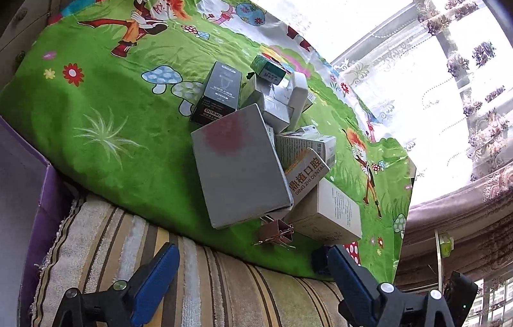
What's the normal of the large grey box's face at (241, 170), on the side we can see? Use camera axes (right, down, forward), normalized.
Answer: [-0.23, -0.22, -0.95]
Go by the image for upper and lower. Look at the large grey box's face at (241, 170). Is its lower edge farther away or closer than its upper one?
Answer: closer
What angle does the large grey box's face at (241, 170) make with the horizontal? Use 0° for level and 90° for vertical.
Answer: 52 degrees
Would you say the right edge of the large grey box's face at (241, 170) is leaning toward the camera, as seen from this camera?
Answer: yes
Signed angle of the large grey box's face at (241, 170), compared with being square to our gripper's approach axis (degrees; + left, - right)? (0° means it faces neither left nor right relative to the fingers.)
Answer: 16
